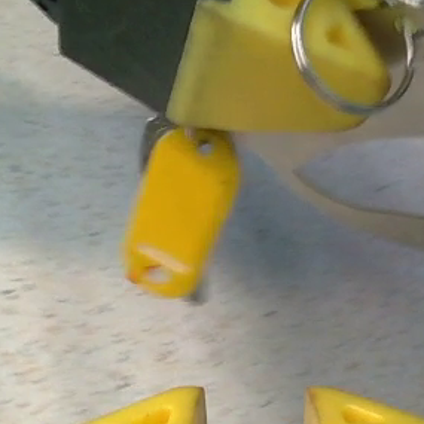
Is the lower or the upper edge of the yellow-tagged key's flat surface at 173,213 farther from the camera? the lower edge
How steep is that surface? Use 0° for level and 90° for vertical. 81°
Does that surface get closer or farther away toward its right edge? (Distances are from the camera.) closer
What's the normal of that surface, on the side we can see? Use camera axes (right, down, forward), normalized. x=-0.36, y=0.55, z=-0.76
